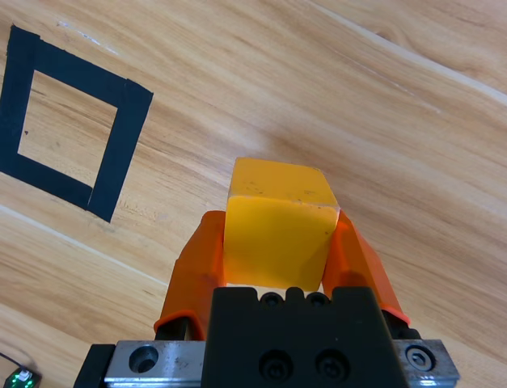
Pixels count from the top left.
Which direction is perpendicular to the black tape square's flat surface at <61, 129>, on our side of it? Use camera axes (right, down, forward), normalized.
(-0.13, 0.26, -0.96)
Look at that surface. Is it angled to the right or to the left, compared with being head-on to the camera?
Left
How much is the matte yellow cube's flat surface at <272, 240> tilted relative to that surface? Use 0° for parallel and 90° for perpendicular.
10°
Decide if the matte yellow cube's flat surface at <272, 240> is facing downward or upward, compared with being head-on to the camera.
Down
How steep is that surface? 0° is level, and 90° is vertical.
10°
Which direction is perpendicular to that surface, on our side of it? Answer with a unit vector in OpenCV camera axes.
(-0.04, 0.41, -0.91)
